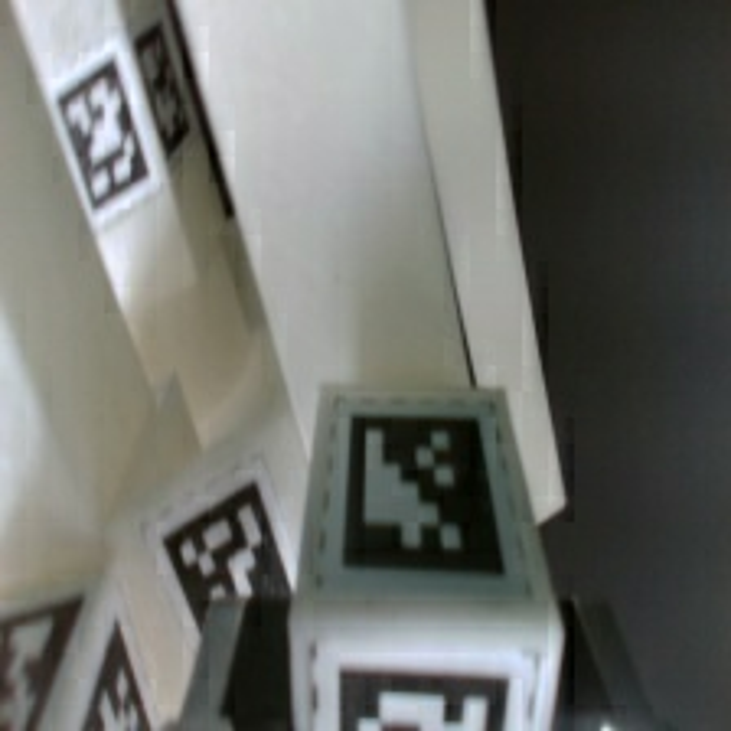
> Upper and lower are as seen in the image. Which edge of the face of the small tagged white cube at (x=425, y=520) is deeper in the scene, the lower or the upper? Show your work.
Normal (right, down, forward): x=0.04, y=-0.86, z=-0.51
Result: Upper.
